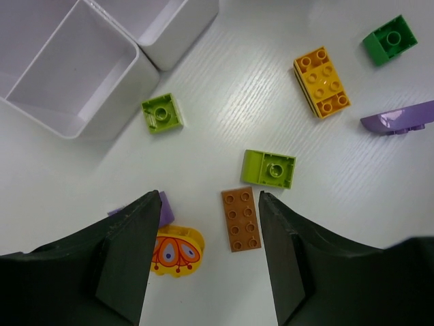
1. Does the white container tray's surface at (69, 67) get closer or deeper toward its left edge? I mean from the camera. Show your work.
Normal (right, down, forward): (0.78, 0.62, -0.02)
Result: Closer
